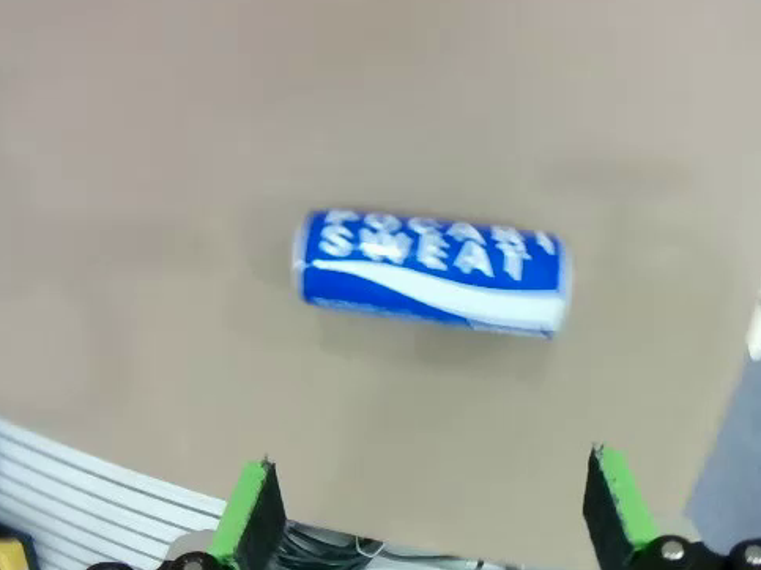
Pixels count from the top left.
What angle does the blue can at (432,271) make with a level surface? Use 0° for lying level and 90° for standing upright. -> 0°
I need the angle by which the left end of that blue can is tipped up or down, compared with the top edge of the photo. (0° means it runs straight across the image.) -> up by 7°
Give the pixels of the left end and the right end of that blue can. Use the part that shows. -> (293,254) and (570,289)
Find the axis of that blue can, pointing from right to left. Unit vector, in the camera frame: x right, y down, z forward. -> (-0.99, -0.12, 0.10)
